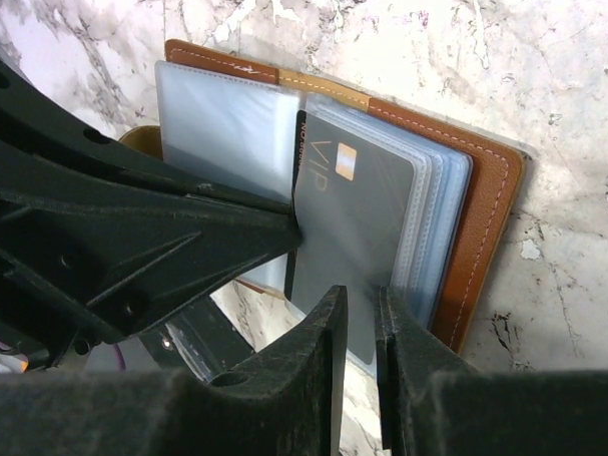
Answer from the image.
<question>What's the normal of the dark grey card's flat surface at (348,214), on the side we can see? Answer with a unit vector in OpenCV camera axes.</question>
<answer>[-0.76, 0.26, -0.60]</answer>
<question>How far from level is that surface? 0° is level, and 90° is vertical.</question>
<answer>2 deg</answer>
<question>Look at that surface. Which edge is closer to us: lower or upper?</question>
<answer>upper</answer>
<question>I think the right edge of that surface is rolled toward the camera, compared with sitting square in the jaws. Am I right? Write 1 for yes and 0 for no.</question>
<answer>1</answer>
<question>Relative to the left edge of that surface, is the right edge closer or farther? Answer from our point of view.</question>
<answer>closer</answer>
